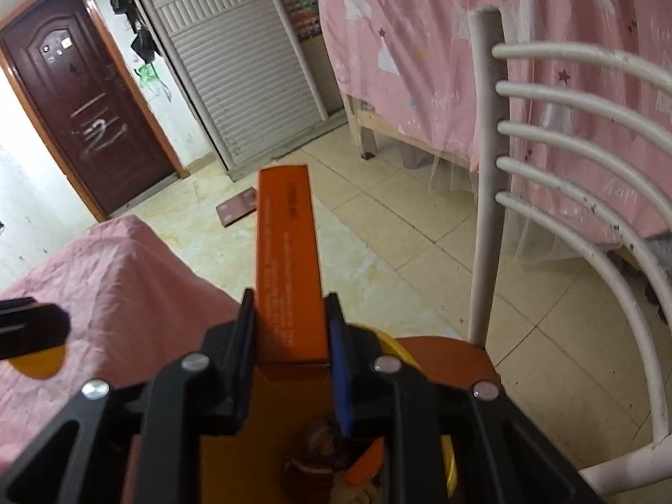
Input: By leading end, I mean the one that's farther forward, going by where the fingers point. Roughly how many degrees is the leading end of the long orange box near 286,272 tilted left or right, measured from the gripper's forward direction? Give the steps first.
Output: Ends: upper 279,166; lower 294,378
Axis, lower to upper (right, down, forward): x=-0.15, y=-0.83, z=0.54
Fingers: x=-0.14, y=-0.33, z=0.93
Result: 5 deg left
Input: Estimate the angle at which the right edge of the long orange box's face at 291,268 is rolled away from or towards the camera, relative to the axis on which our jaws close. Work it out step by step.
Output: Normal (right, down, forward): x=0.02, y=-0.55, z=-0.83
Line between the fingertips: x=0.99, y=0.00, z=0.14
Result: 5 deg towards
